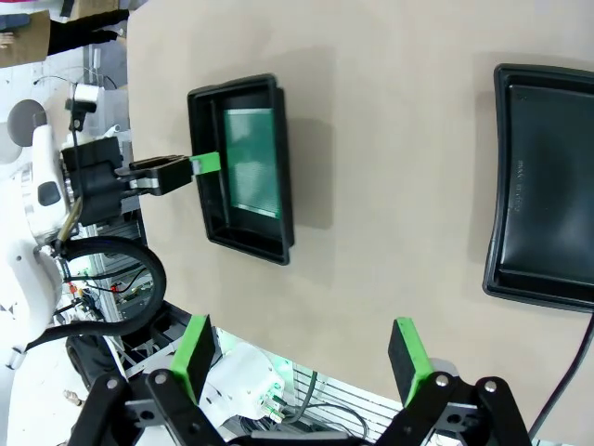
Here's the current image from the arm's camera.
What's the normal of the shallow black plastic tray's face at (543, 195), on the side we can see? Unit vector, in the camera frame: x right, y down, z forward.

(-0.56, 0.26, -0.79)

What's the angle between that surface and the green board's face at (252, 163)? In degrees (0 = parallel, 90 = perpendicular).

6 degrees.

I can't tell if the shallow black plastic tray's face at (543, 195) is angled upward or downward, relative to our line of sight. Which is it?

Down.

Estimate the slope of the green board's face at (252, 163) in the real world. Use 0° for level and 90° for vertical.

5 degrees.

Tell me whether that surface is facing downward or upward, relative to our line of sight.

Down.

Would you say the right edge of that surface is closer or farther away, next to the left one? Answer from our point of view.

Closer.

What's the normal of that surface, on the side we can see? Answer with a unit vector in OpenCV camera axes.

(-0.62, 0.32, -0.72)

